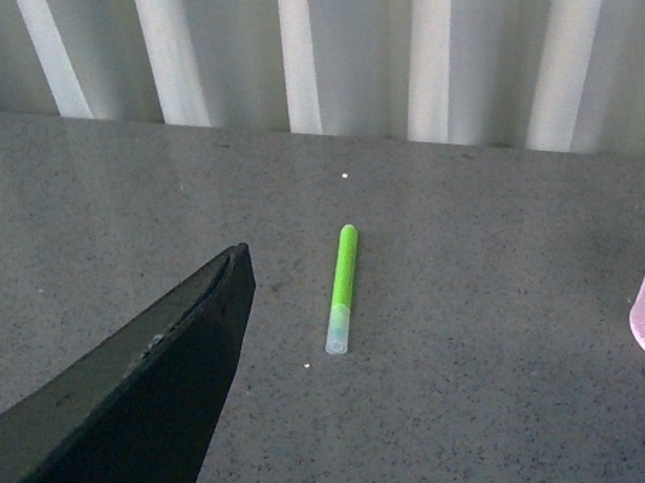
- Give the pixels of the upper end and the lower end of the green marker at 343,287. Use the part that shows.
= 349,224 and 336,353
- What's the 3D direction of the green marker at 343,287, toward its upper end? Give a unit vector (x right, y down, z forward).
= x=0.10, y=-0.66, z=0.75
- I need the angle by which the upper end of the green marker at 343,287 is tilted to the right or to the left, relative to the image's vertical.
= Right by 6 deg
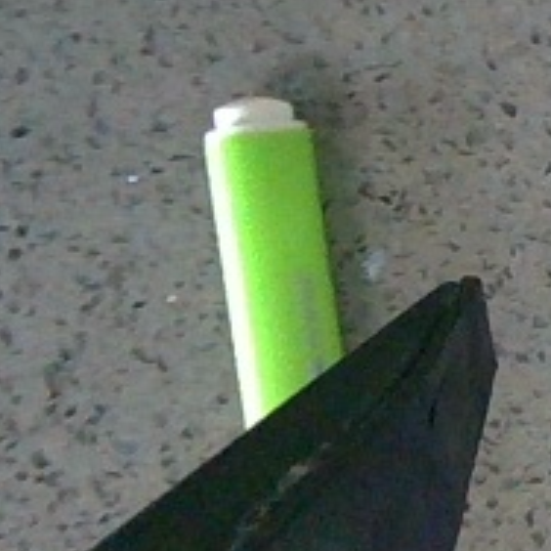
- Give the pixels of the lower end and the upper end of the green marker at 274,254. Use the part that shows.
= 295,413 and 253,97
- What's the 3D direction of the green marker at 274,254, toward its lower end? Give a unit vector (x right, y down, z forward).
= x=0.15, y=0.99, z=-0.02
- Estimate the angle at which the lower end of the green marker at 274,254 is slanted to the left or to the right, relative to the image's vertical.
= Right by 8 deg
